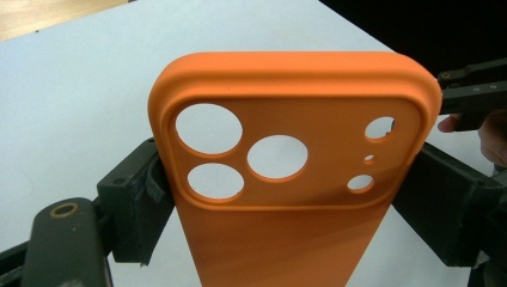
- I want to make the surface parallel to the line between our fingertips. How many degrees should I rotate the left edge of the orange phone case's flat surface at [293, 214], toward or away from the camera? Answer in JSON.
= {"turn": "away", "degrees": 1}
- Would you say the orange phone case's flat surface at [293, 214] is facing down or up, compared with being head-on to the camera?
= Down
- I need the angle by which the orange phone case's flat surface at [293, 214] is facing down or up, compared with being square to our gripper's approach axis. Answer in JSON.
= {"direction": "down", "degrees": 18}
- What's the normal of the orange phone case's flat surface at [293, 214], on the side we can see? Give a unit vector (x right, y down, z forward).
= [0.01, 0.60, -0.80]
